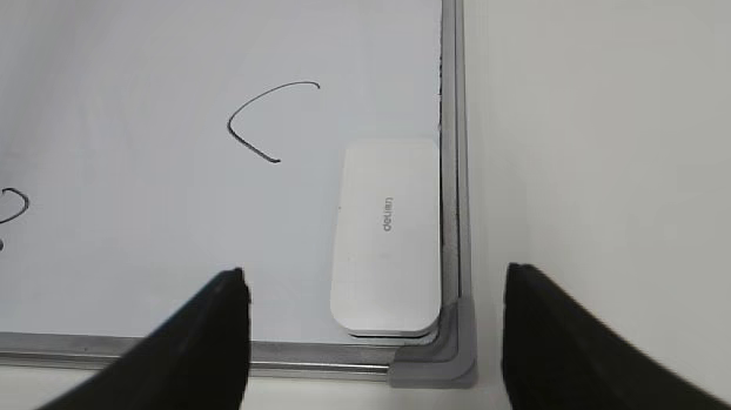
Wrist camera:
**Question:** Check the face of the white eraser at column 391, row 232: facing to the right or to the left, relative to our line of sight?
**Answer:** to the left

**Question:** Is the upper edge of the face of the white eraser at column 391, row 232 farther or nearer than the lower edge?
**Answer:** farther

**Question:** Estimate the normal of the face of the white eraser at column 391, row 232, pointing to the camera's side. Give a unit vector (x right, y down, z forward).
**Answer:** [-0.17, -0.54, -0.82]

